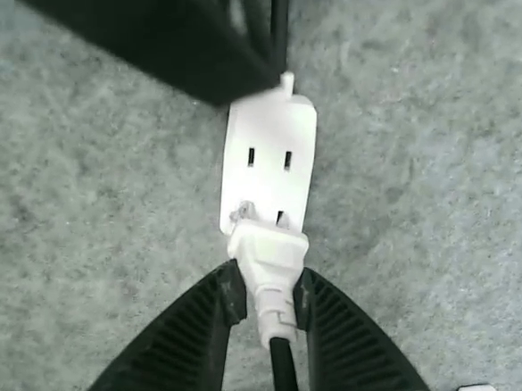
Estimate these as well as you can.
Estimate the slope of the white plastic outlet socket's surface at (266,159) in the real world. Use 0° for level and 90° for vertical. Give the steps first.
Normal (right, down, forward): [0.02, 0.36, -0.93]
Up: [0.02, 0.42, -0.91]
Result: 4 degrees
